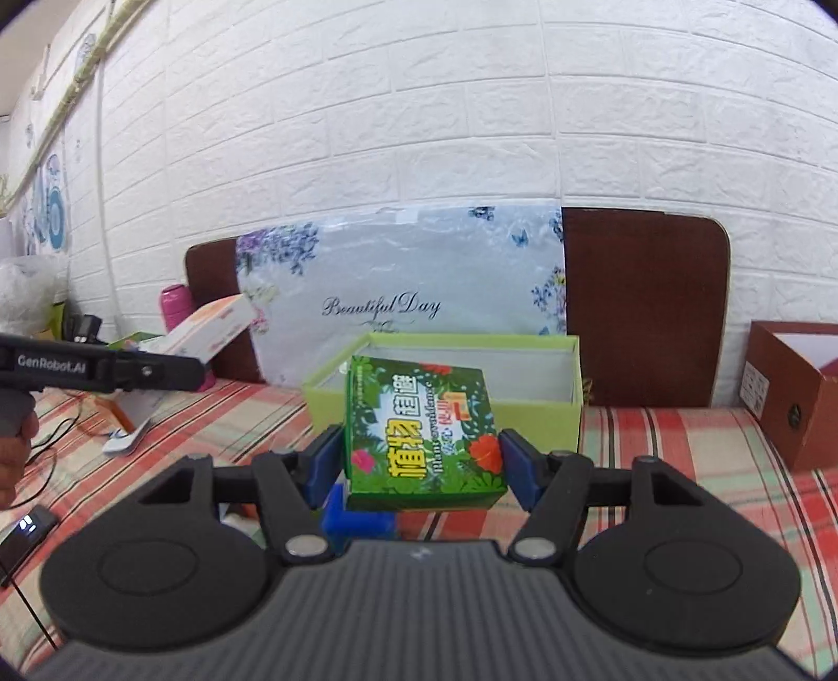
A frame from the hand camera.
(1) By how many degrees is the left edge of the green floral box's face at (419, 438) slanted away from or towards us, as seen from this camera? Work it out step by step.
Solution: Normal (right, down, forward): [0.23, -0.64, -0.73]
Result: 15° towards us.
